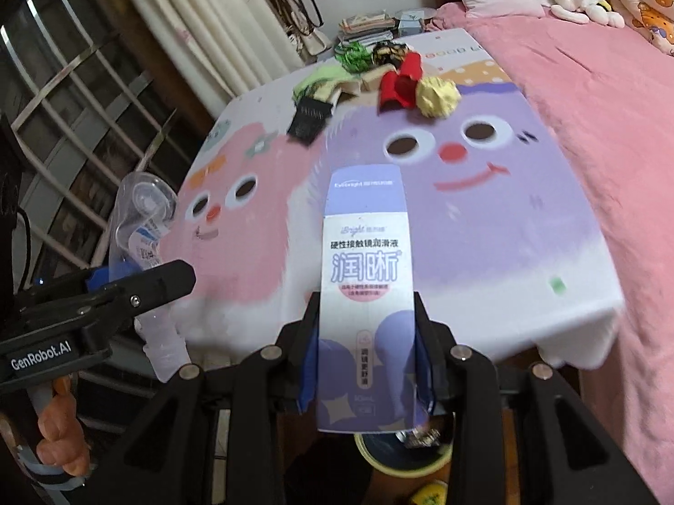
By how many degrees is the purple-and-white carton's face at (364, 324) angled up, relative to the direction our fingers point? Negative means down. 38
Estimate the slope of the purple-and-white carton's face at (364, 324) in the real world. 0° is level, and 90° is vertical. 16°
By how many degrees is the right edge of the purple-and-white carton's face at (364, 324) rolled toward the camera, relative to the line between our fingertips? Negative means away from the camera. 6
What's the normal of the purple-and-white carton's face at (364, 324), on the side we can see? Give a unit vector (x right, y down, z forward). x=-0.19, y=-0.30, z=-0.93
